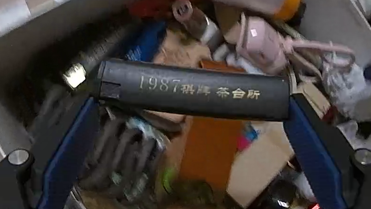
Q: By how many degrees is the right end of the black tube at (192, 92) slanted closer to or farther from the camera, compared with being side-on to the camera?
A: Closer to the camera by 1°.
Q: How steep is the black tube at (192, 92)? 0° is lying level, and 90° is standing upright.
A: 14°.
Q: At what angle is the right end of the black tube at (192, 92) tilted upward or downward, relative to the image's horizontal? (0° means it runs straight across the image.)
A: Downward by 8°.
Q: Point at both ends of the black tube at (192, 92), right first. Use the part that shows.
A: (289, 102) and (96, 76)
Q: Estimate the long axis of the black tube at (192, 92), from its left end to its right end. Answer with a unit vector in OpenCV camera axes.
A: x=0.99, y=0.14, z=-0.04
